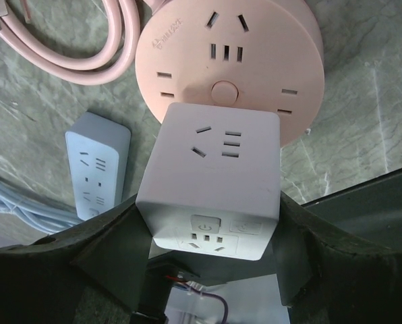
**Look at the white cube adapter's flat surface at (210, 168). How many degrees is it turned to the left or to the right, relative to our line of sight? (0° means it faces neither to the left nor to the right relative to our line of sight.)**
Left by 1°

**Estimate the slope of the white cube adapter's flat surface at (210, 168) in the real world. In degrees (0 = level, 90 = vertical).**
84°

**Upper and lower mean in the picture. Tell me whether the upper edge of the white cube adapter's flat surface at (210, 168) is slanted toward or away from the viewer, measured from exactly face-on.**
Away

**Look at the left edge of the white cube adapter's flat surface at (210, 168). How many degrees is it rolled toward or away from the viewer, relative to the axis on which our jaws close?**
Toward by 1°

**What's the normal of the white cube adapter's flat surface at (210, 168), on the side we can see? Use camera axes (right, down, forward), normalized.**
(-0.05, -0.56, -0.83)

